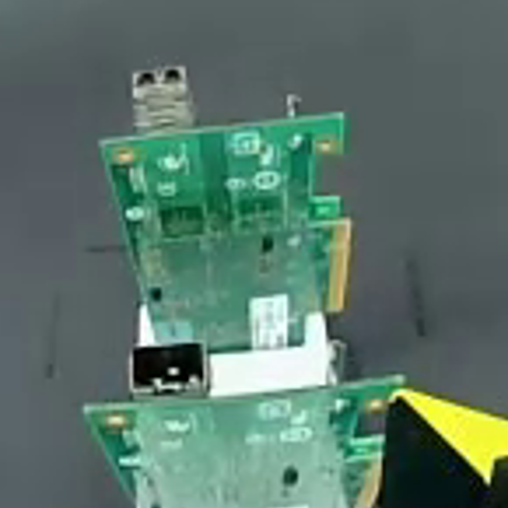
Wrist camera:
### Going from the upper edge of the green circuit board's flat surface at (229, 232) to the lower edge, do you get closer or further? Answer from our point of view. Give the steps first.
Normal (right, down, forward): (0.11, 0.80, -0.59)
Result: further

